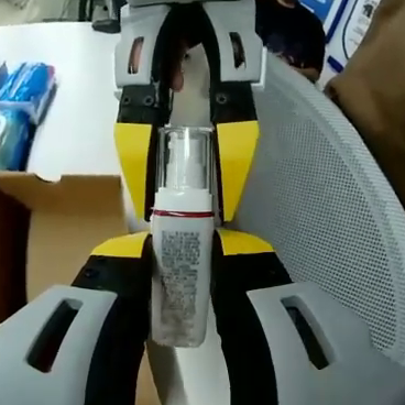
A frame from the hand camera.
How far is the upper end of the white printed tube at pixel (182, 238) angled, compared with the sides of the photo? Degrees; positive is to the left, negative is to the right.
-4
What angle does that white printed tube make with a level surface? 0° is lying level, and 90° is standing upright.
30 degrees
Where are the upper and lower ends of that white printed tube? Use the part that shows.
(188, 127) and (174, 345)
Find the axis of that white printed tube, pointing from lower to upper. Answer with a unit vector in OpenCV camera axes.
[0.05, -1.00, -0.03]
